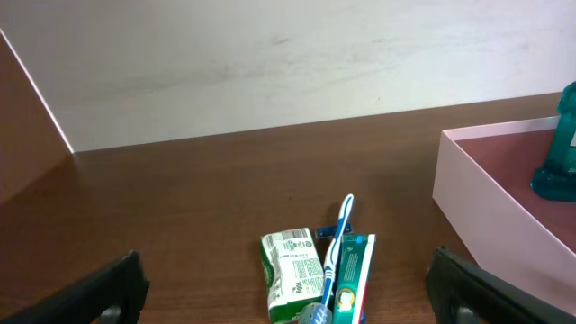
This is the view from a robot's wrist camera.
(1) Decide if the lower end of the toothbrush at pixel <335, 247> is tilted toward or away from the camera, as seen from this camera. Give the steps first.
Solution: Ends: lower <321, 304>; upper <348, 193>
Axis, upper to lower (right, down, forward): [-0.31, 0.49, -0.82]
Result: Toward the camera
